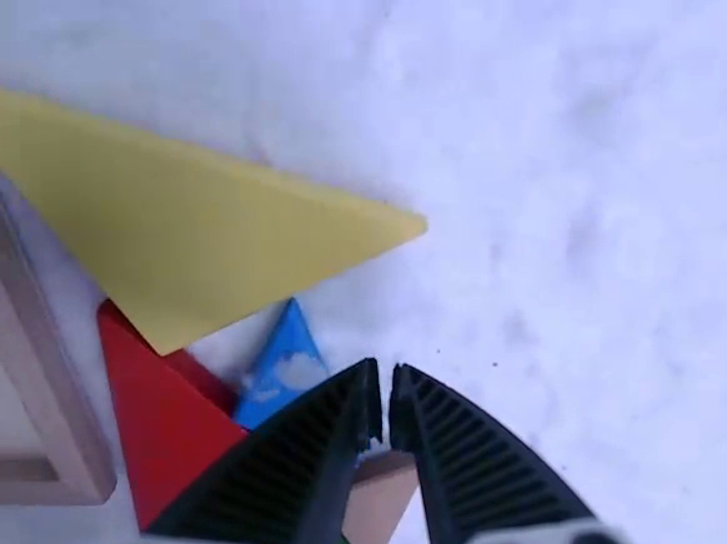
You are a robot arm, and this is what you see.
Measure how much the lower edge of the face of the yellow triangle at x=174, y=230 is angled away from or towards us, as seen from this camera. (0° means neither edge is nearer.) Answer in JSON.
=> {"direction": "away", "degrees": 22}
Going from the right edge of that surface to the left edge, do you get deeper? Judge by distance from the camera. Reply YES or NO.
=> YES
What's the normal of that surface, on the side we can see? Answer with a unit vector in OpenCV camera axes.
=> (-0.09, 0.41, -0.91)
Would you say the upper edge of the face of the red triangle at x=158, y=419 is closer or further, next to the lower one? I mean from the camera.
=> closer
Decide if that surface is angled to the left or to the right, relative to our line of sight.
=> left
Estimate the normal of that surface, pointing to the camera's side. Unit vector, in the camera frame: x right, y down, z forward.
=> (-0.12, 0.41, -0.90)
